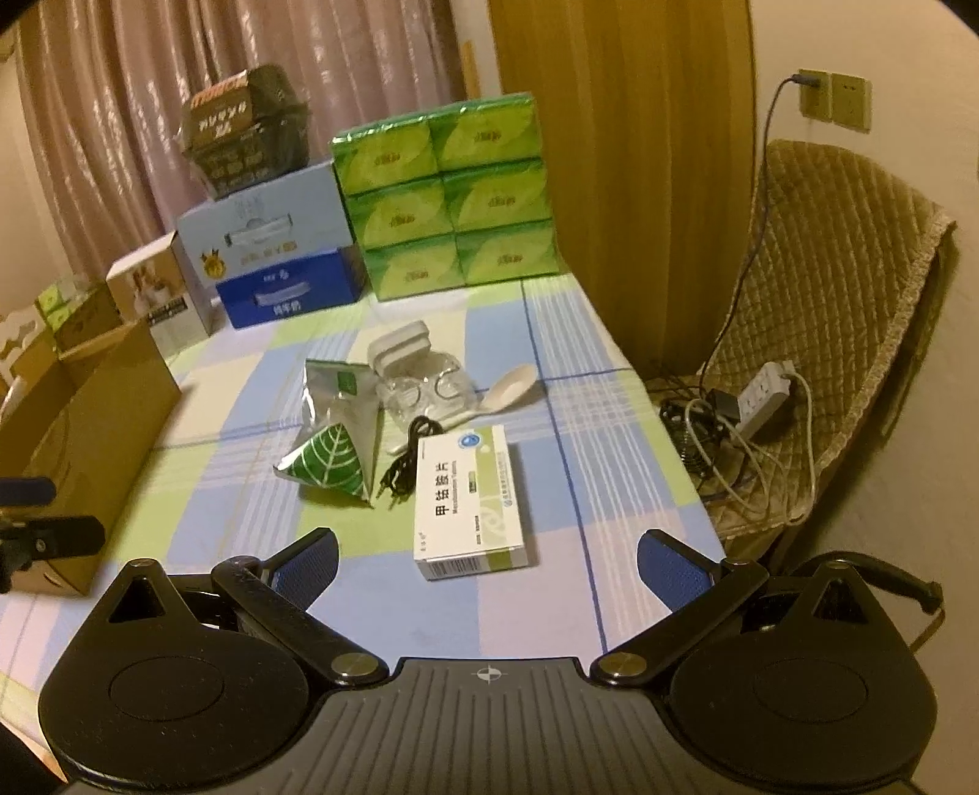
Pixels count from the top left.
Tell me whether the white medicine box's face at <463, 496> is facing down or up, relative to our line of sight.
Up
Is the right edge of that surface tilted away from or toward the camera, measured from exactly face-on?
Toward
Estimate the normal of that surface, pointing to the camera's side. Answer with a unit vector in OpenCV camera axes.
(-0.15, -0.78, -0.60)
